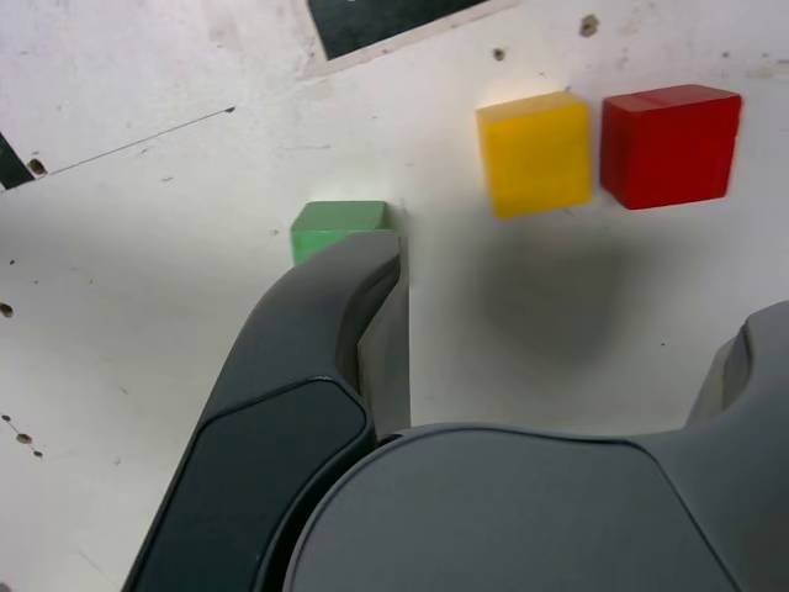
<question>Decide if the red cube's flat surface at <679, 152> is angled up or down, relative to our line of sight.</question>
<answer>down</answer>
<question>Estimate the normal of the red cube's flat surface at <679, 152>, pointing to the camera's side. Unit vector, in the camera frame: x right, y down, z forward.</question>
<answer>x=-0.07, y=0.49, z=-0.87</answer>
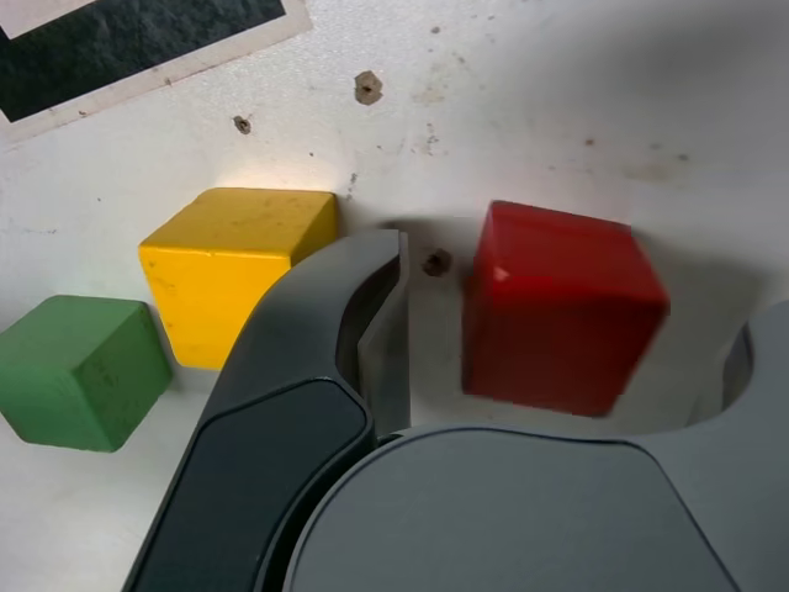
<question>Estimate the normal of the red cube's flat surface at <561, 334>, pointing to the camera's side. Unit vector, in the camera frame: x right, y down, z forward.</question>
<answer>x=-0.16, y=0.58, z=-0.80</answer>
